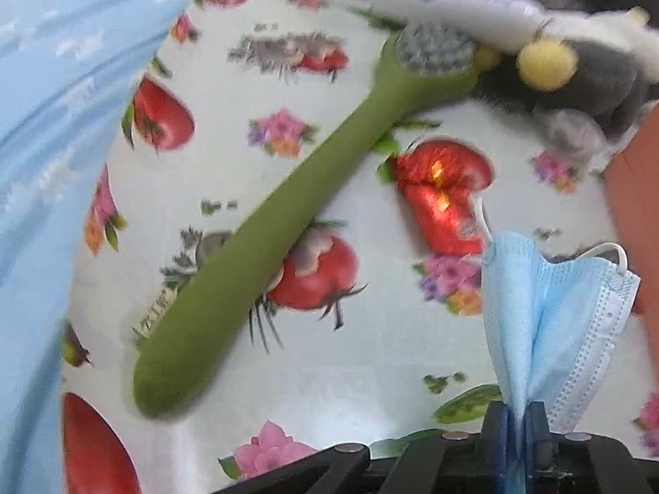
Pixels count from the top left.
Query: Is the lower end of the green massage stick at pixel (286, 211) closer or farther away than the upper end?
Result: closer
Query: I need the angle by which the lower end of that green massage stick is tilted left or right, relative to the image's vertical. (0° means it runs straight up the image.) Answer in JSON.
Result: {"direction": "left", "degrees": 39}
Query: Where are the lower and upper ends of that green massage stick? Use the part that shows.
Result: (147, 416) and (461, 31)
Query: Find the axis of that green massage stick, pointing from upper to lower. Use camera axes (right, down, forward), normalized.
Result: (-0.45, 0.65, -0.62)
